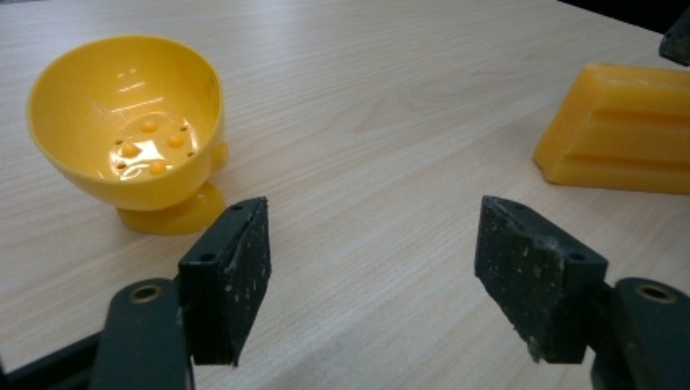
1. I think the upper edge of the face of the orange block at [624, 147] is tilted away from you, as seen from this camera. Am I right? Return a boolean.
False
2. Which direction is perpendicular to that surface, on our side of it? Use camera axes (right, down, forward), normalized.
[-0.04, 0.69, -0.72]
